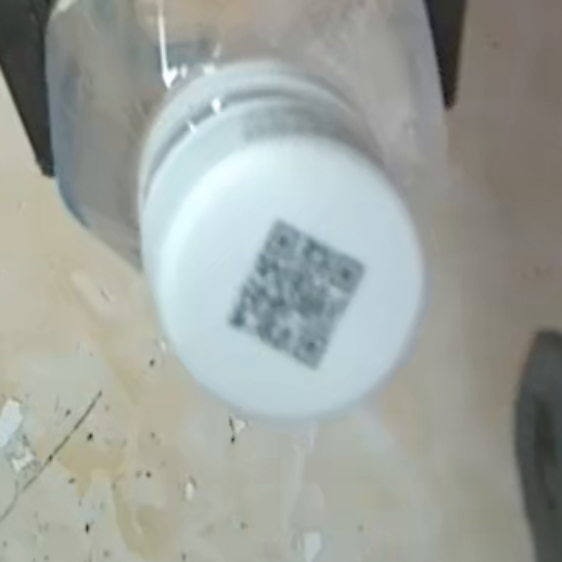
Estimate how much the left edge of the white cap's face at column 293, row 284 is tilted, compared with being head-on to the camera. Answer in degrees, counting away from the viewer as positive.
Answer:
-9
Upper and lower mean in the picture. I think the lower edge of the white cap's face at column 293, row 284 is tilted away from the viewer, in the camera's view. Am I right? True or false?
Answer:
true
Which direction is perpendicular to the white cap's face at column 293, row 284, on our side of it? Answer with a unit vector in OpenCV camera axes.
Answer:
(0.13, 0.45, -0.88)
